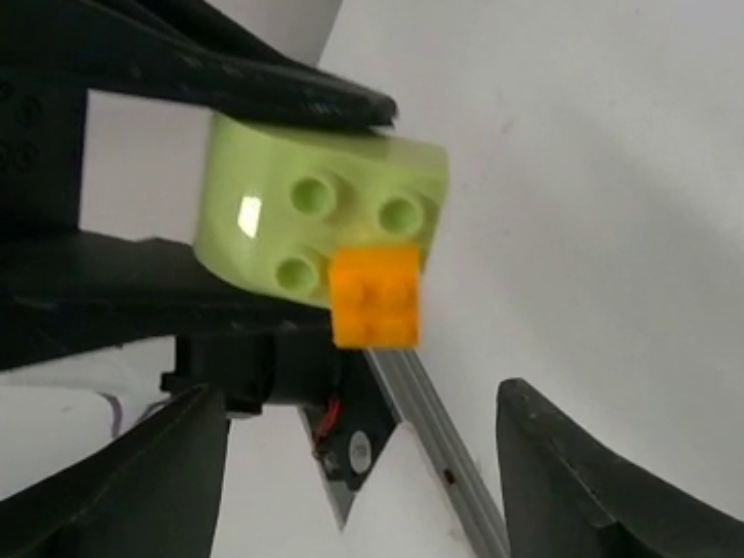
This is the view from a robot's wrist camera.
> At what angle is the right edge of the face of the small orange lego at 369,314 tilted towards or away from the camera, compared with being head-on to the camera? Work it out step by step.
Normal (right, down, forward): (-0.19, 0.31, -0.93)
Result: Towards by 12°.
